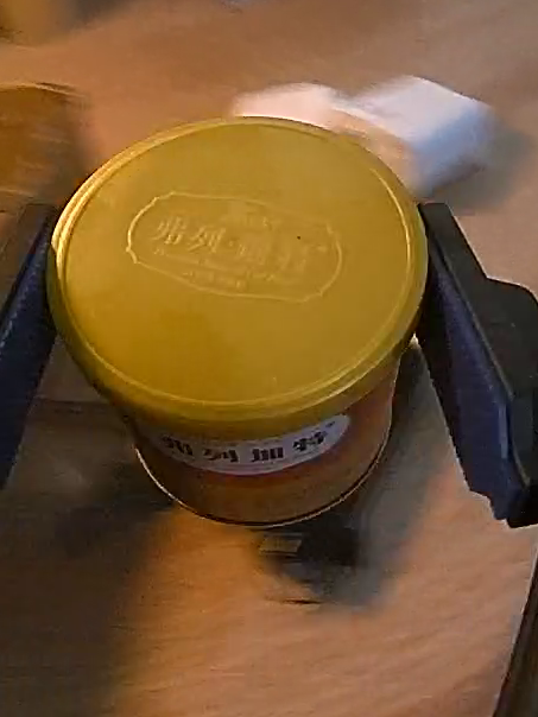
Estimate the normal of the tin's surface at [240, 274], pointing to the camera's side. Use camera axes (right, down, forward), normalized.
x=-0.02, y=-0.41, z=-0.91
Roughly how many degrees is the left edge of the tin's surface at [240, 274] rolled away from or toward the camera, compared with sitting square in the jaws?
4° away from the camera.
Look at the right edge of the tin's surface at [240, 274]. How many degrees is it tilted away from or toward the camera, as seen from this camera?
4° toward the camera.
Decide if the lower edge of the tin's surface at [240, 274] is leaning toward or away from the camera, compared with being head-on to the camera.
Toward the camera.
